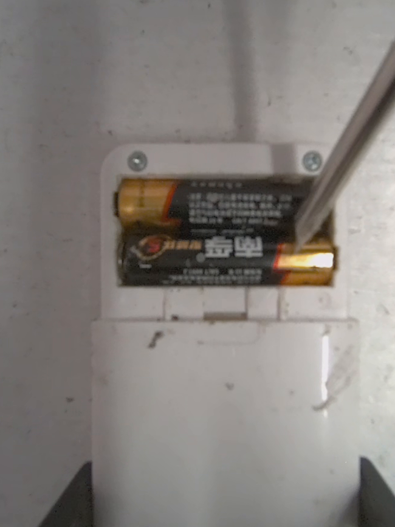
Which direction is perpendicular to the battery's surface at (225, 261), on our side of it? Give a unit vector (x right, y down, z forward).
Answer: [0.00, -0.22, -0.97]
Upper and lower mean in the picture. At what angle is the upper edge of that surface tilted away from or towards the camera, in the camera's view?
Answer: 13° away
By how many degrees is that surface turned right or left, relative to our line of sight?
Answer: 4° right
